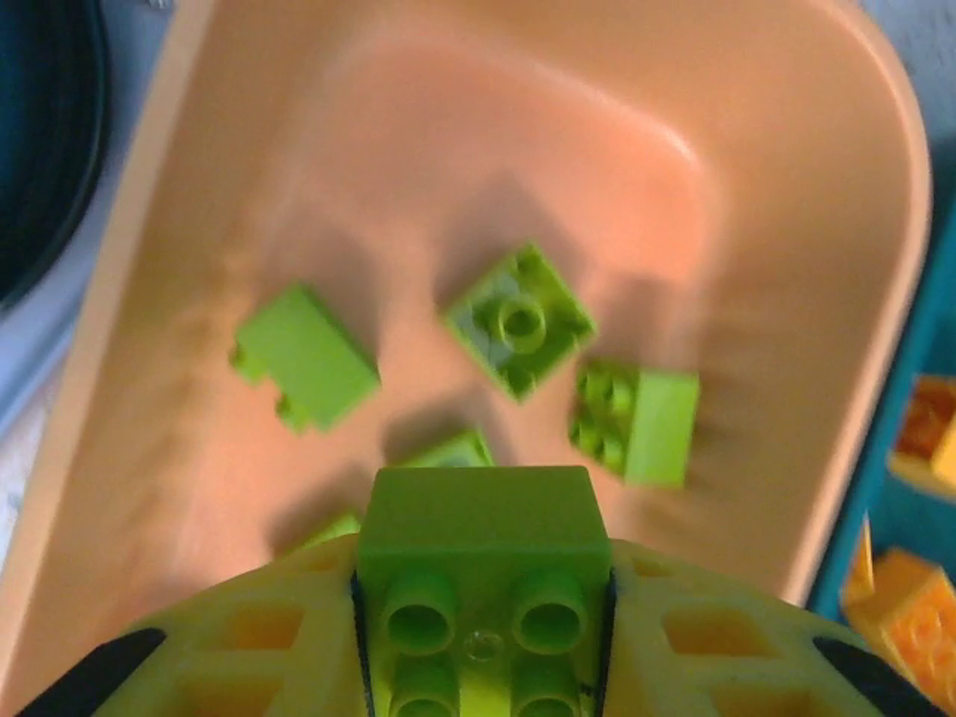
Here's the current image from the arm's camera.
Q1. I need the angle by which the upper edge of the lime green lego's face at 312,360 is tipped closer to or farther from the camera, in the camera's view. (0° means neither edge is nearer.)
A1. 7 deg closer to the camera.

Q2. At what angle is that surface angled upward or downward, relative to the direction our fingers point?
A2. 20 deg upward.

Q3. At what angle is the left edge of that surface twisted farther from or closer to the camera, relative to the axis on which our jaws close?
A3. 14 deg closer to the camera.

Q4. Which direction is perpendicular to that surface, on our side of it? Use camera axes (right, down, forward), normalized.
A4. (0.22, 0.12, -0.97)

